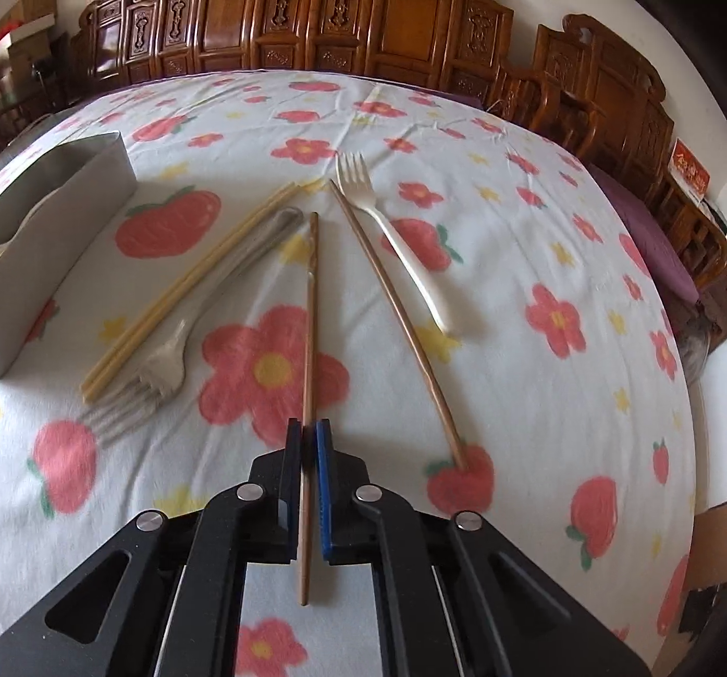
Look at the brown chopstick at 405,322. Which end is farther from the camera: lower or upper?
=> the upper end
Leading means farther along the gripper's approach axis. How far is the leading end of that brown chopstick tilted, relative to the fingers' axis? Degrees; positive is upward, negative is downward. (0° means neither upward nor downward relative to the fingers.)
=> 47
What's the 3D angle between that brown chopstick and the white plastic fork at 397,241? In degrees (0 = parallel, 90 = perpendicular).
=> 3 degrees
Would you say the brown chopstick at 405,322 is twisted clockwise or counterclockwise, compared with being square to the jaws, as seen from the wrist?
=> counterclockwise
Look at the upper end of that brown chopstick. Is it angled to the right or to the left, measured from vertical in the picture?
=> to the left
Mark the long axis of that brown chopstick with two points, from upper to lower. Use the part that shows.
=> 329,181 and 464,470
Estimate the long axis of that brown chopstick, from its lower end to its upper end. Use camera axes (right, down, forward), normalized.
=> (-0.33, -0.84, 0.44)
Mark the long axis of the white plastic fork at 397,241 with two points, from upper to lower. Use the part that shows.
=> 332,158 and 453,331
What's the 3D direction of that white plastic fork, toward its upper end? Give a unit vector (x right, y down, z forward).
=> (-0.36, -0.81, 0.45)
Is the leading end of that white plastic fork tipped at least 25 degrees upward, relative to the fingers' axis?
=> yes
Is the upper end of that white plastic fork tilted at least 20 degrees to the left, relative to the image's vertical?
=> yes
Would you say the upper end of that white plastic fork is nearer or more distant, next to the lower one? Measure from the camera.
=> more distant
